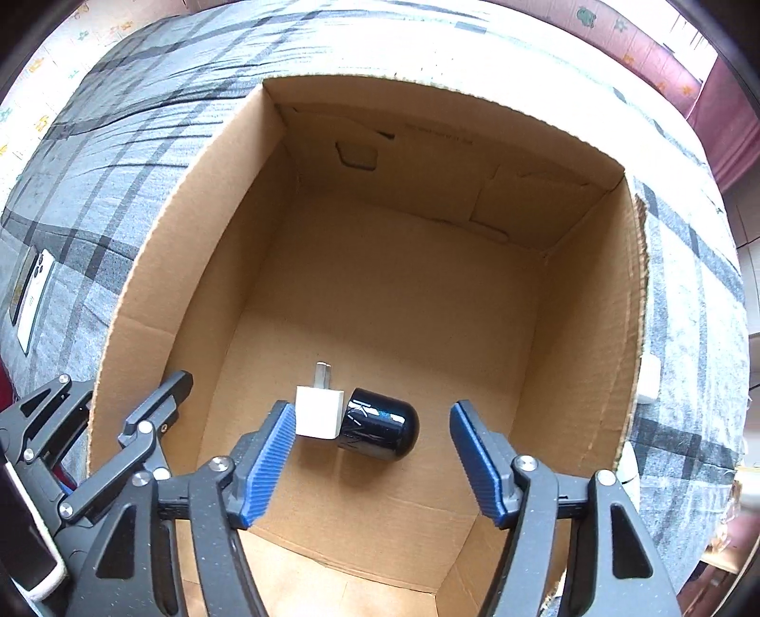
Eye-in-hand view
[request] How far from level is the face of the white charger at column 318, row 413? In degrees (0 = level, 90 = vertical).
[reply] 3 deg
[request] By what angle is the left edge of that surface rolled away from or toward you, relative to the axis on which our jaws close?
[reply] 1 deg away from me
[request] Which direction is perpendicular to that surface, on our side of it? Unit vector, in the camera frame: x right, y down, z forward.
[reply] [0.01, -0.29, -0.96]
